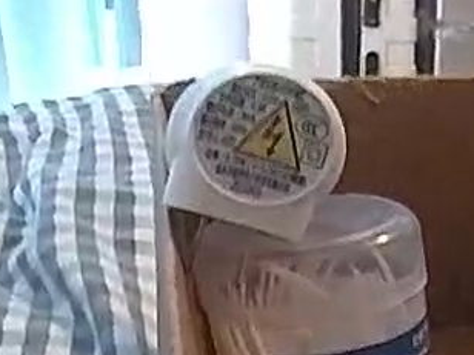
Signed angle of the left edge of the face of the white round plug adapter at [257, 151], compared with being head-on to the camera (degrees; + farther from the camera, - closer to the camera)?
-8
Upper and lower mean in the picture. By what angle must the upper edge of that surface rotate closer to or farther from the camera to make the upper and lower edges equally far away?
Turn it closer to the camera by 4 degrees
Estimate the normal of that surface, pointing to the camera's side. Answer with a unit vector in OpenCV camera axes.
(0.11, -0.04, -0.99)
